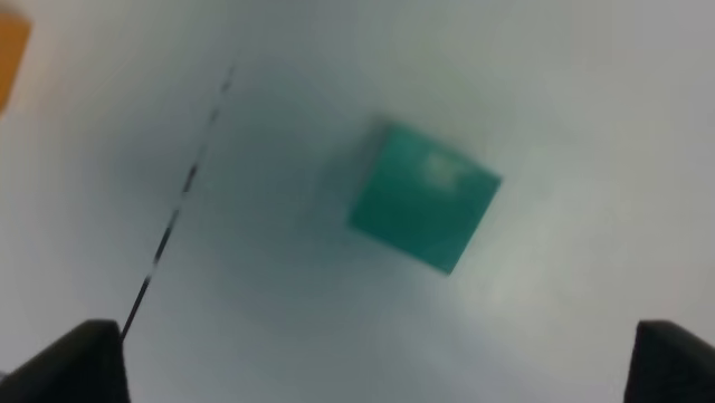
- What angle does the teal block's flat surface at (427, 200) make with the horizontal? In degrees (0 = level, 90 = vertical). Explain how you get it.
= Normal (right, down, forward): x=-0.15, y=0.27, z=-0.95
Up: x=-0.01, y=0.11, z=-0.99
Result: 13°
